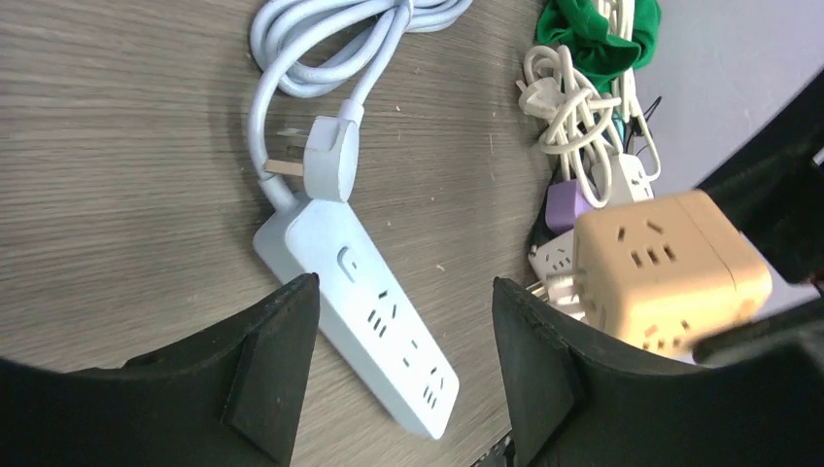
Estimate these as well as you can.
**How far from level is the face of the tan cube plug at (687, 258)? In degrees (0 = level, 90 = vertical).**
72 deg

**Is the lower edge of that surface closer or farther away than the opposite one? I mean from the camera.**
Closer

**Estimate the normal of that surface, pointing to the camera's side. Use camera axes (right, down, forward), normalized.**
[-0.23, -0.63, -0.74]

